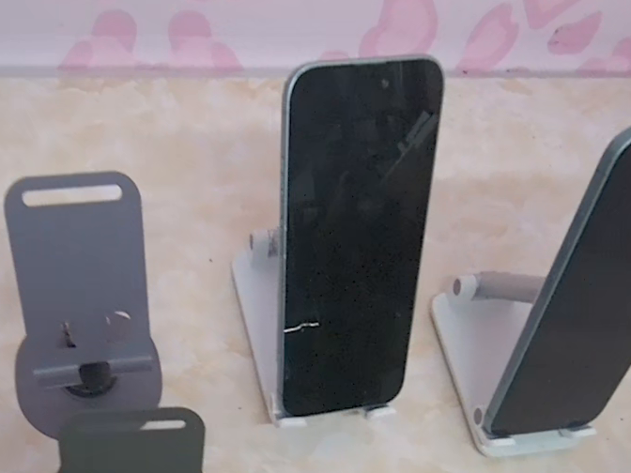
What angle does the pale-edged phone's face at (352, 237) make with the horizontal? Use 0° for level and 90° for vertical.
58°
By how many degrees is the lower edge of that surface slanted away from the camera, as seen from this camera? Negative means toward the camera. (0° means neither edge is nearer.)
14
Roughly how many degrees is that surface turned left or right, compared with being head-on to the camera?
23° right
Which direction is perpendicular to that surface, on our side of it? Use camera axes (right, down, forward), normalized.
x=0.34, y=0.22, z=-0.91
